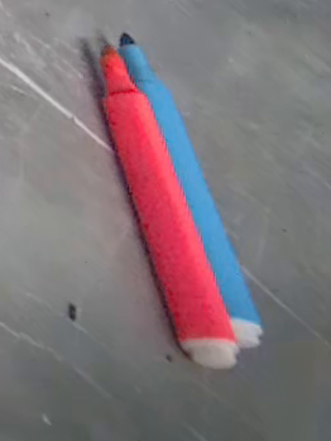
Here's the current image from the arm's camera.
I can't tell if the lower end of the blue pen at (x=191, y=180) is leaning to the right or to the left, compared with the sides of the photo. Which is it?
to the right
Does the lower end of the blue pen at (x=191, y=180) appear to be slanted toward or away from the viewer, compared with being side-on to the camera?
toward the viewer
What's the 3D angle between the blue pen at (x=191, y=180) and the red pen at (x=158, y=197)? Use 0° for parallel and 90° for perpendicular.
1°
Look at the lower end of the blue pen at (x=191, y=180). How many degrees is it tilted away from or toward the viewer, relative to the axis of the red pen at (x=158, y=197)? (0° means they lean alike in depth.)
0°
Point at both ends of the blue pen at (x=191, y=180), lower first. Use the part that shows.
(x=259, y=348) and (x=132, y=33)
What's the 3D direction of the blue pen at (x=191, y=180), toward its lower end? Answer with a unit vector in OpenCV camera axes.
(0.19, 0.89, -0.41)
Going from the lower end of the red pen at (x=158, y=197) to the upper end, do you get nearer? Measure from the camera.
nope
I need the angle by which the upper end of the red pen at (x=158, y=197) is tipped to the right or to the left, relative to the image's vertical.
19° to the left
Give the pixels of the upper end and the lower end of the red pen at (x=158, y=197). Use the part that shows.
(x=104, y=46) and (x=218, y=369)
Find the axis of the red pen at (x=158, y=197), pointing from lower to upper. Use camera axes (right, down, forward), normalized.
(-0.17, -0.89, 0.41)
